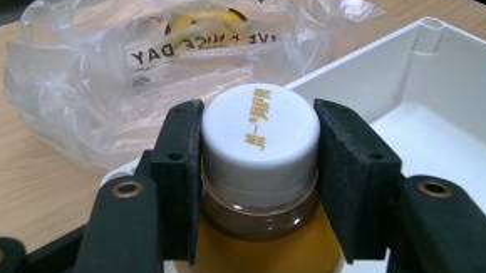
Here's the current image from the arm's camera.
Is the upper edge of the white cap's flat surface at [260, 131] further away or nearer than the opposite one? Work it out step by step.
Normal (right, down, forward): (0.02, -0.70, -0.71)
Result: further away

